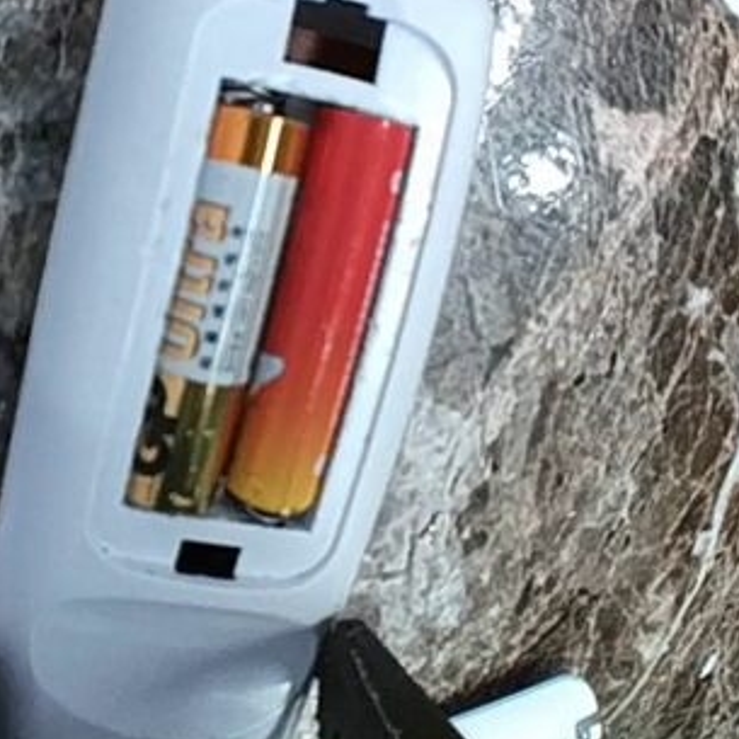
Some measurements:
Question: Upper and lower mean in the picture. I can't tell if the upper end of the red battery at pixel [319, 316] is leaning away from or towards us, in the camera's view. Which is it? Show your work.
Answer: Ends: upper [360, 113]; lower [269, 517]
Axis, lower to upper (right, down, forward): [0.23, -0.95, -0.20]
Result: Towards.

